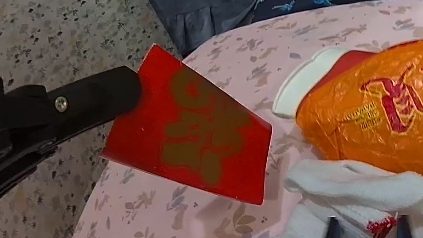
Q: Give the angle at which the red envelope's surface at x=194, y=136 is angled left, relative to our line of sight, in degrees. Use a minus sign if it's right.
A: -28
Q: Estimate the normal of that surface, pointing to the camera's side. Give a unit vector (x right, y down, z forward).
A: x=0.52, y=-0.14, z=-0.84
